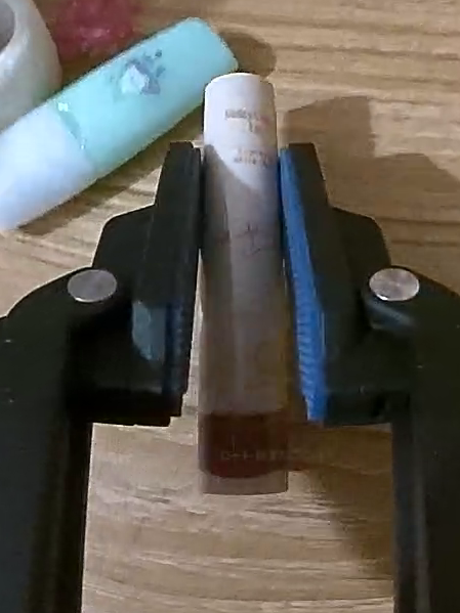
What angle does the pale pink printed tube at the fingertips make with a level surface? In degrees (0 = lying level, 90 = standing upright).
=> 4°
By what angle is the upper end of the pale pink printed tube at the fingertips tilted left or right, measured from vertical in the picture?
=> 0°
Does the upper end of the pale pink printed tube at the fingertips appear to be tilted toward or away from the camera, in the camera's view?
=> away from the camera
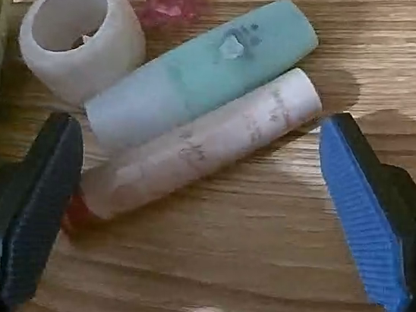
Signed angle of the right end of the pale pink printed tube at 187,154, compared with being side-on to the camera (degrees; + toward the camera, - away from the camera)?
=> 4
